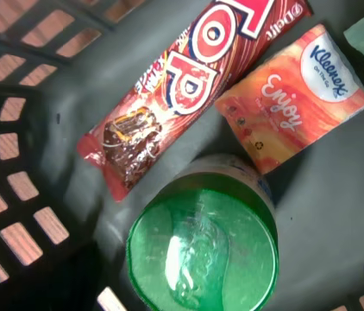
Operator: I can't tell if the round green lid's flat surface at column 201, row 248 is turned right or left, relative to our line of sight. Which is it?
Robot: left
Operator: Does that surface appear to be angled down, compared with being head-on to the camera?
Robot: yes
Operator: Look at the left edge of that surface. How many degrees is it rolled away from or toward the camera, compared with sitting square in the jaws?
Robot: away by 5°
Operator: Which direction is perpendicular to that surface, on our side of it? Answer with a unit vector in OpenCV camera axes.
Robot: [-0.25, 0.15, -0.96]
